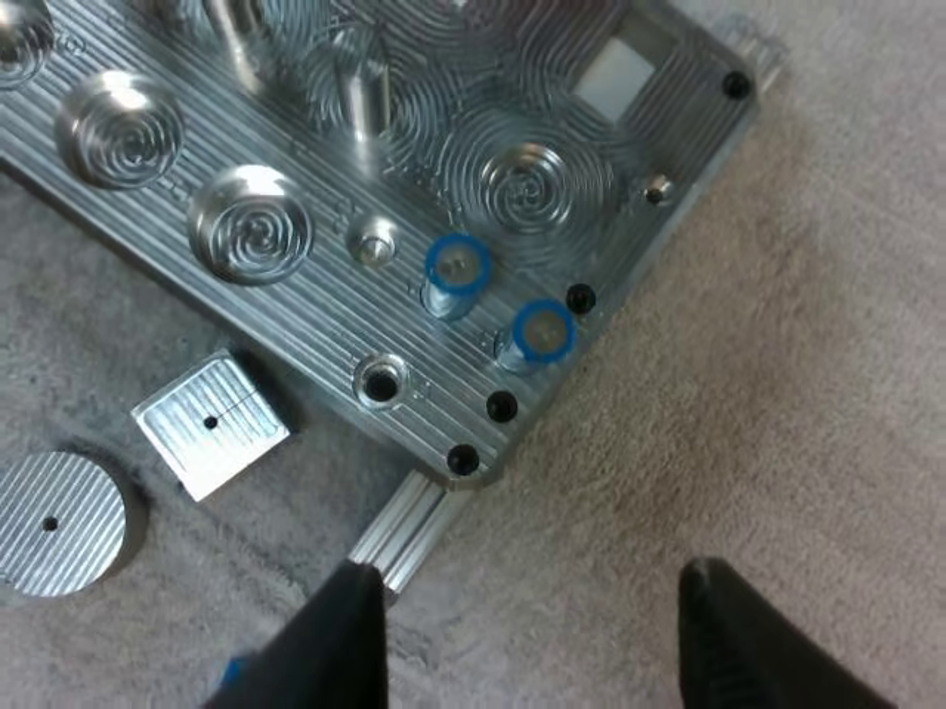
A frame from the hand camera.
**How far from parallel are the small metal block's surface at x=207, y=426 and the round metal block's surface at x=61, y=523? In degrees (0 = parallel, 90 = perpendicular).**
2 degrees

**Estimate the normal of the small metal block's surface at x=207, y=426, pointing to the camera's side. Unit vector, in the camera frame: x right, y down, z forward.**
(0.11, -0.10, -0.99)

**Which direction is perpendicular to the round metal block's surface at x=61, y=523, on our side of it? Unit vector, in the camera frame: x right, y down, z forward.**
(0.08, -0.12, -0.99)

